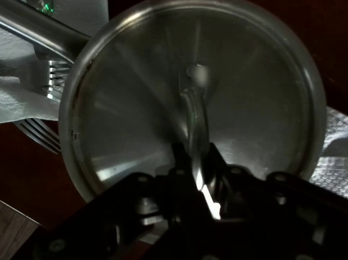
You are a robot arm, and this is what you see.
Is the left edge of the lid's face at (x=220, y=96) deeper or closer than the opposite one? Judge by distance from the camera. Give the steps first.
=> Normal (right, down, forward): [0.08, 0.17, -0.98]
Result: Closer.
